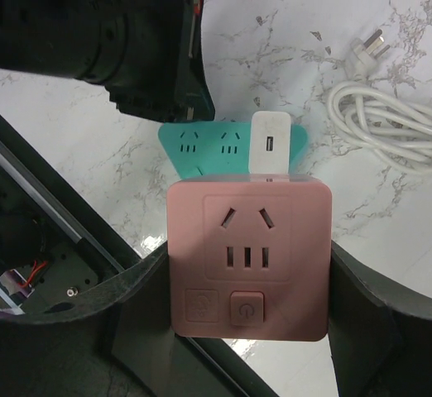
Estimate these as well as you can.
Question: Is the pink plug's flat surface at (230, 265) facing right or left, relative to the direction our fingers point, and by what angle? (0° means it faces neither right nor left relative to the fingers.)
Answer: left by 4°

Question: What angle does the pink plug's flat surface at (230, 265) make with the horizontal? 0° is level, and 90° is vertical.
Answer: 5°

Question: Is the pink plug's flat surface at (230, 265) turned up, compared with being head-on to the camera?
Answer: no

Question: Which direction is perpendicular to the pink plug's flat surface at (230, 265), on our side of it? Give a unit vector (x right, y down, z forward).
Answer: [-0.16, 0.08, -0.98]

